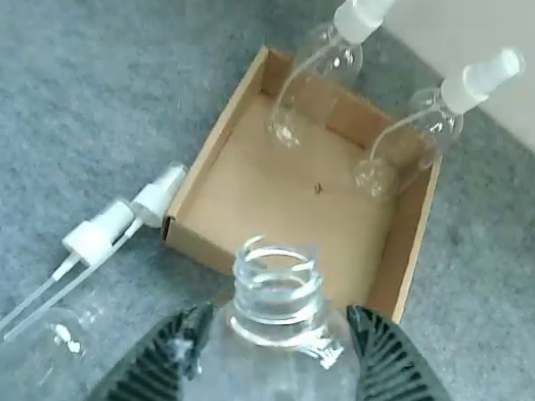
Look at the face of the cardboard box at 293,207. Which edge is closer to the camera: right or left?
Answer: The left edge.
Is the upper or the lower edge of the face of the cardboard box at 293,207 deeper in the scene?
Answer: The upper edge.
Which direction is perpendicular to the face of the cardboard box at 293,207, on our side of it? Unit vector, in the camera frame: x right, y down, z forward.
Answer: x=0.26, y=-0.41, z=-0.87
